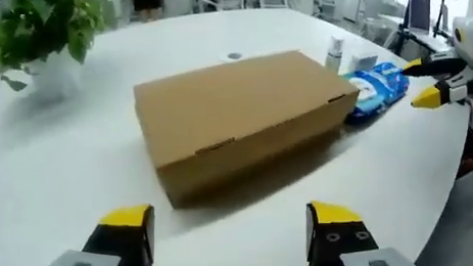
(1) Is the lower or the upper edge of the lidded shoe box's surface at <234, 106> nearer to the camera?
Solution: The lower edge
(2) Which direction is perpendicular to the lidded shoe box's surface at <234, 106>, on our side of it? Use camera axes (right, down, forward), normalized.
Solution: (0.02, -0.71, -0.70)
